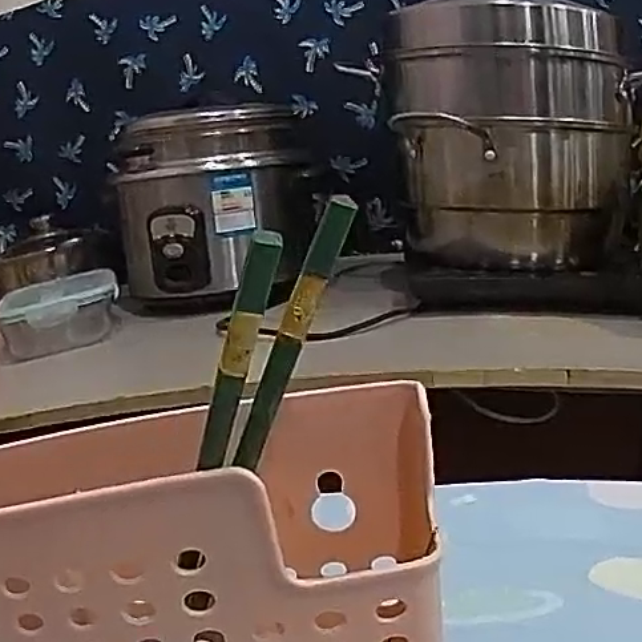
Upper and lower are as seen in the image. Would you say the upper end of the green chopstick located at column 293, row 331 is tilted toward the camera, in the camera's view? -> yes
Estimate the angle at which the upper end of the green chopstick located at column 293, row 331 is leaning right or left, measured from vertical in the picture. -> 21 degrees right
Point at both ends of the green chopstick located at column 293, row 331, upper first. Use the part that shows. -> column 346, row 196 and column 243, row 468
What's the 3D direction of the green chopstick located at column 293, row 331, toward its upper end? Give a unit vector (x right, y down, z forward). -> (0.34, -0.90, -0.26)
